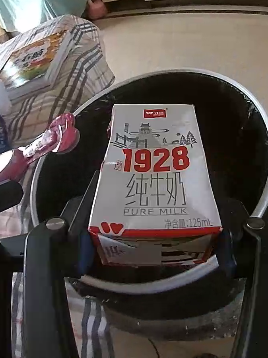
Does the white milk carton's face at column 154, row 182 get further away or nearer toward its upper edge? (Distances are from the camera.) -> further away
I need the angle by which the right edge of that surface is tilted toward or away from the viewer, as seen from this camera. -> 2° toward
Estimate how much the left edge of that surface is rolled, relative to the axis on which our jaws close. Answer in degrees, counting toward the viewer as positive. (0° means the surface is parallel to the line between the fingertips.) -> -2
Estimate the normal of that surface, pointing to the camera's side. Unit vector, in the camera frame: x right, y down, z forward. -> x=-0.08, y=-0.64, z=-0.77
